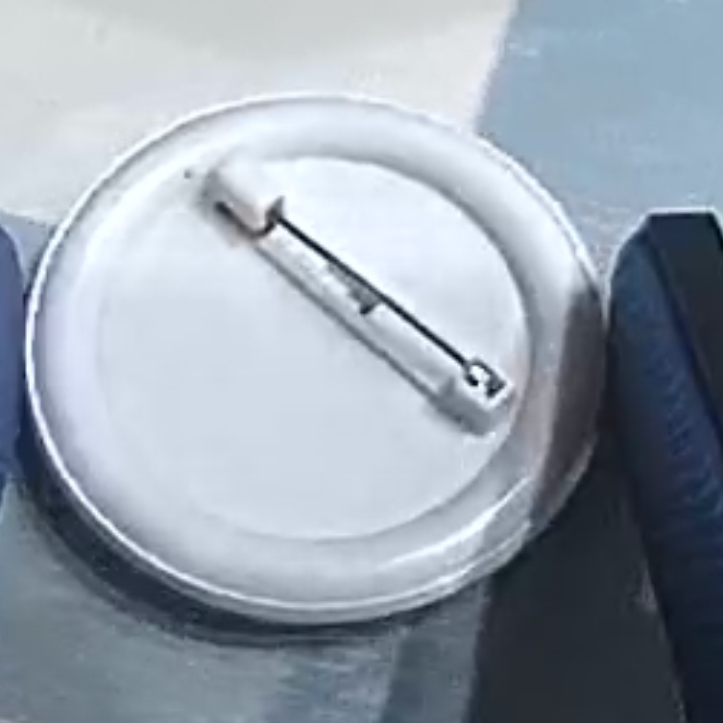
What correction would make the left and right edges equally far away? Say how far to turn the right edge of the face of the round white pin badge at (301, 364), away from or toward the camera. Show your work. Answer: Normal (right, down, forward): (-0.02, -0.33, -0.95)
Result: Turn it away from the camera by 3 deg.
